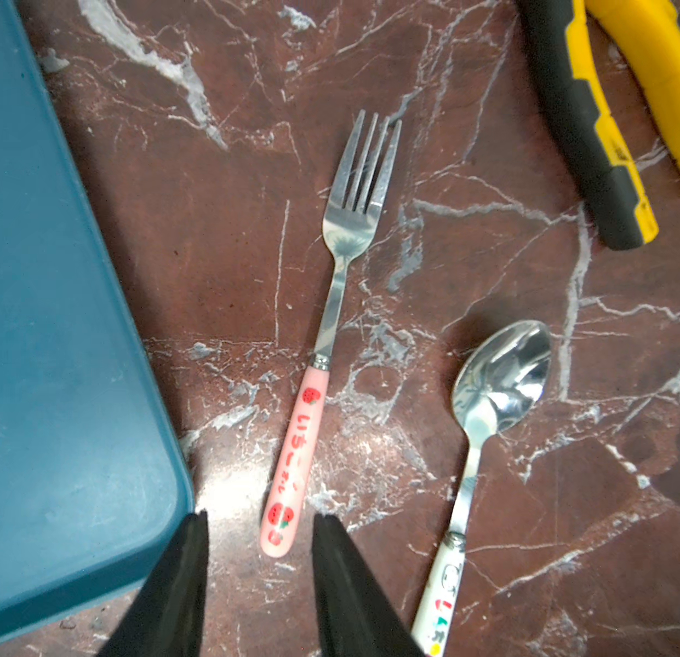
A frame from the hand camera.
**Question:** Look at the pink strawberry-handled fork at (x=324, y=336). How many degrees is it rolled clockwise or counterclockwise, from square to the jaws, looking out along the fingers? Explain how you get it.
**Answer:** Ends: upper (x=377, y=112); lower (x=272, y=557)
Axis, lower to upper (right, down, forward): x=0.24, y=-0.97, z=0.07
Fingers: x=-0.18, y=-0.46, z=0.87
Result: CW by 16 degrees

